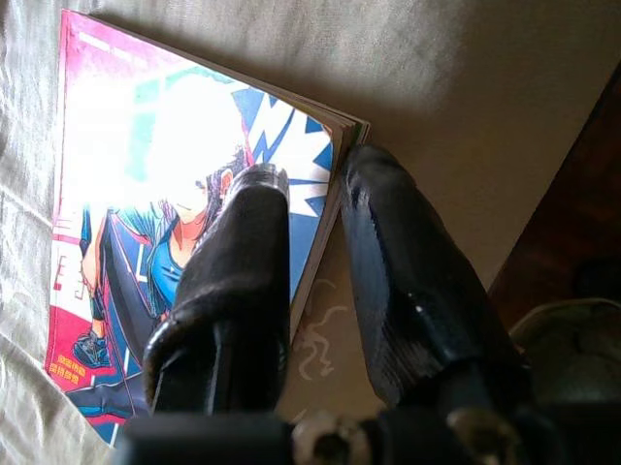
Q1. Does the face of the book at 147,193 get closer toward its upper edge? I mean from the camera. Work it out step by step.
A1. Normal (right, down, forward): x=-0.53, y=0.18, z=-0.83
Result: yes

